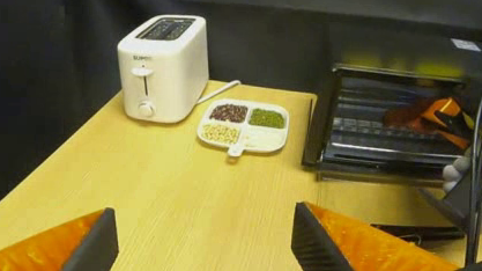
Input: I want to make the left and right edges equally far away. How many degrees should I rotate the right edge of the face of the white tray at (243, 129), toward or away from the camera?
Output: Turn it 5° toward the camera.
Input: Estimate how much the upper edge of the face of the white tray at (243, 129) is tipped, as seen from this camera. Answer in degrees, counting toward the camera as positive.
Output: -52
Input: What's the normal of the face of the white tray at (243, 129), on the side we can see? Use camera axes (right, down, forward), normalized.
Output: (0.06, -0.78, -0.63)
